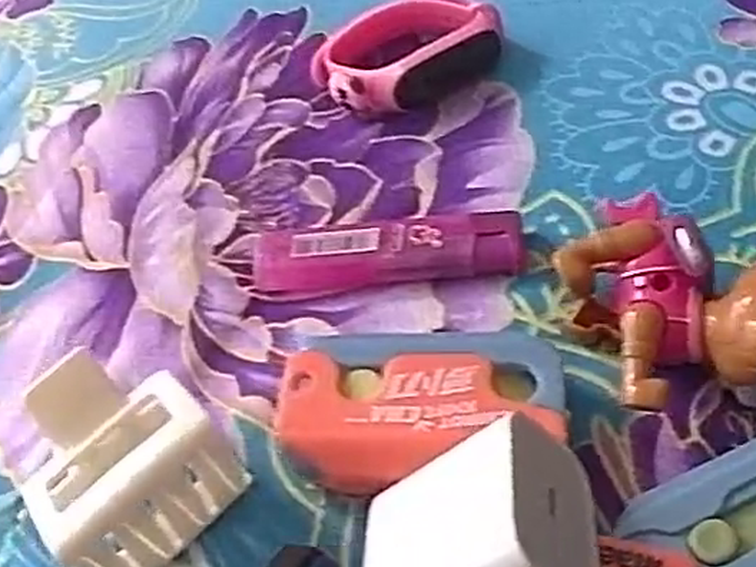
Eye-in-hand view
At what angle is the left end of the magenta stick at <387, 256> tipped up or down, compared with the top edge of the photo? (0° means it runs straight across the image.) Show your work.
Ends: left <249, 274>; right <526, 240>
Result: 7° down
